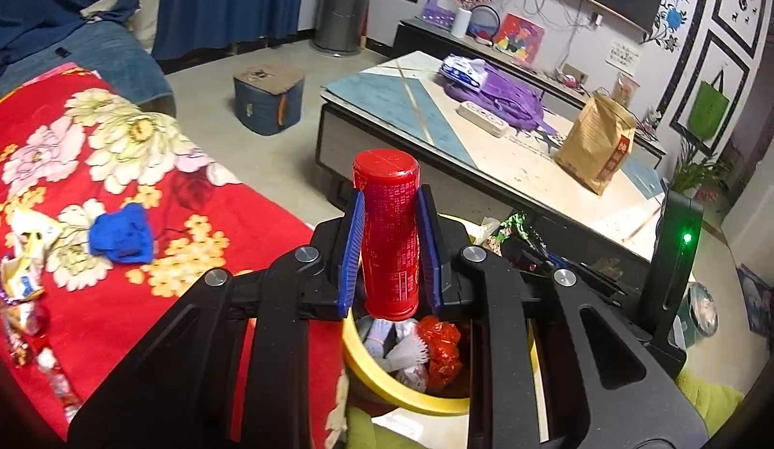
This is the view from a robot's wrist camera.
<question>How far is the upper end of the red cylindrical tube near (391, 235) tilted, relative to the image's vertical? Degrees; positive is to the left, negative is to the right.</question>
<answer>3</answer>
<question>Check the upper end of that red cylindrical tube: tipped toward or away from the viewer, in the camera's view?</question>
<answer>Toward the viewer</answer>
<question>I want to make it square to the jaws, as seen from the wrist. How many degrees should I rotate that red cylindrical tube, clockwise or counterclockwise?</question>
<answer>Turn it 3° clockwise</answer>
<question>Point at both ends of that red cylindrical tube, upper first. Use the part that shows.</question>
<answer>(387, 148) and (395, 321)</answer>
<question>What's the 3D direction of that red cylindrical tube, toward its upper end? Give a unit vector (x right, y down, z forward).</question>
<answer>x=-0.05, y=-0.85, z=-0.53</answer>
